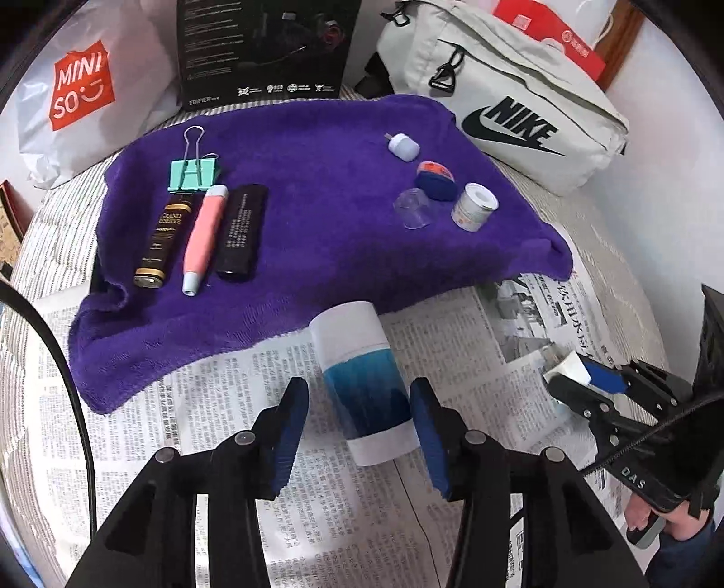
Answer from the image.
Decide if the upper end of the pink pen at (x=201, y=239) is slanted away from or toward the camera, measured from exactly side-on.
Away from the camera.
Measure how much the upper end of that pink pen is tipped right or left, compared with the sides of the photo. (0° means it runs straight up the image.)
Right by 16°.
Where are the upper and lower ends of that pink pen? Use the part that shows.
(x=219, y=184) and (x=188, y=296)
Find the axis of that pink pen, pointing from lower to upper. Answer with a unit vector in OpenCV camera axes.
[-0.06, -0.90, 0.43]
